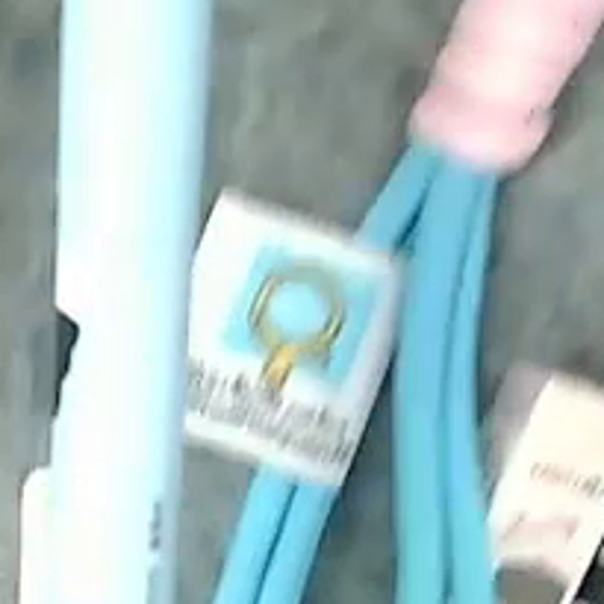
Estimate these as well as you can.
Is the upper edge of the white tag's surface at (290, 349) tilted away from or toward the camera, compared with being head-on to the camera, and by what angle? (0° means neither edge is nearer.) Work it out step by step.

Normal (right, down, forward): [0.12, 0.09, -0.99]
Result: toward by 7 degrees

